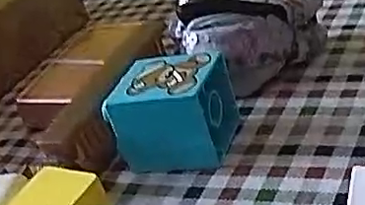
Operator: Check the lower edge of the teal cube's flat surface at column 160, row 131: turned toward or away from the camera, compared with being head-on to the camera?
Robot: Away from the camera.
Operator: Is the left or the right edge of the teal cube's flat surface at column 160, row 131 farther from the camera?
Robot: The left edge.
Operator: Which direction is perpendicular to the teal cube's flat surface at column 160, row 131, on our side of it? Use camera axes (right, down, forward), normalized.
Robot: x=-0.33, y=0.50, z=-0.80
